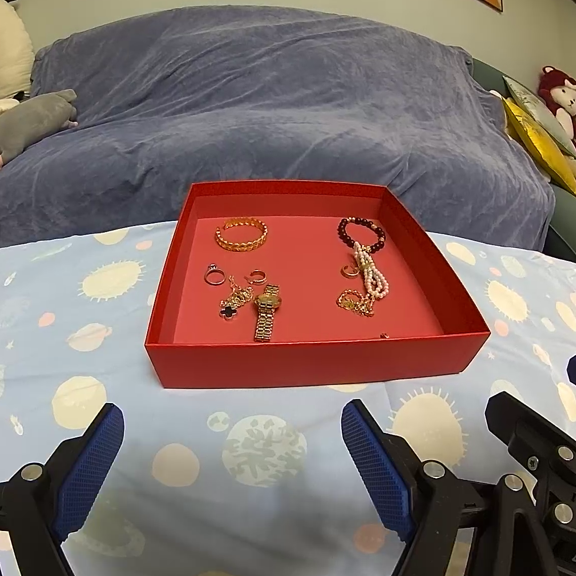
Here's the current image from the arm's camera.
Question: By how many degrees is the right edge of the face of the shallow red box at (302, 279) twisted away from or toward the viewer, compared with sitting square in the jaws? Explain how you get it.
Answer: Normal (right, down, forward): (0.07, -0.74, -0.67)
Line between the fingertips: (0.98, 0.02, 0.18)
Result: 4° toward the viewer

